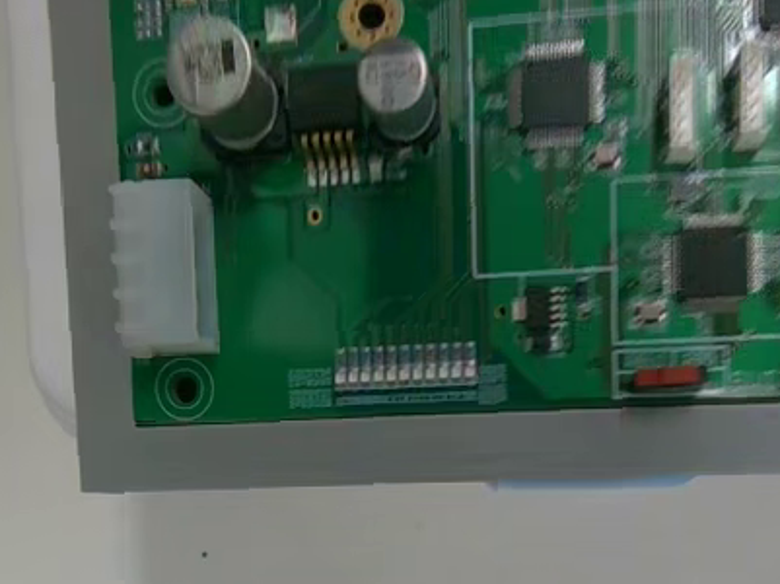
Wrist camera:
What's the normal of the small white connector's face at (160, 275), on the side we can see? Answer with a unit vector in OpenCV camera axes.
x=-0.08, y=-0.12, z=-0.99
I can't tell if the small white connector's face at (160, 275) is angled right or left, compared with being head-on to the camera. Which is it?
left
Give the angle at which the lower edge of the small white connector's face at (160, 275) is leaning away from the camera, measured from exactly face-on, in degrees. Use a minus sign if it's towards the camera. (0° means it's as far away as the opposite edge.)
-7
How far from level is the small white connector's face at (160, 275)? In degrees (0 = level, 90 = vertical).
11 degrees
